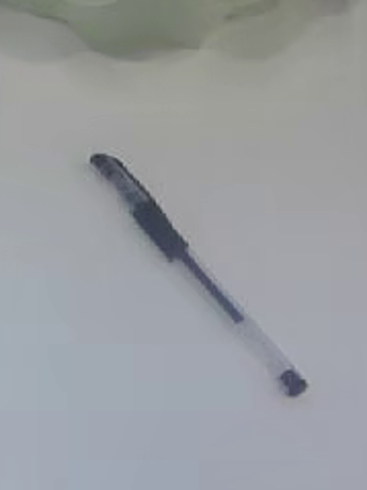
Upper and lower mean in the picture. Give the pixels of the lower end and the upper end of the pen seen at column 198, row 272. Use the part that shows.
column 303, row 392 and column 95, row 154

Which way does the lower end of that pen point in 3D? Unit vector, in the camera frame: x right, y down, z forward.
x=0.59, y=0.68, z=-0.44

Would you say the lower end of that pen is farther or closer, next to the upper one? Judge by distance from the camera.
closer

